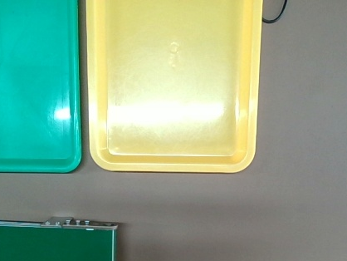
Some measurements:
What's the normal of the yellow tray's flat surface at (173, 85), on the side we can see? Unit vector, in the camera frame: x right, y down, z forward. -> [0.02, -0.05, -1.00]
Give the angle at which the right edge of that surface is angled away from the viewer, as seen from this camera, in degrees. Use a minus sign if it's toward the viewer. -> 1
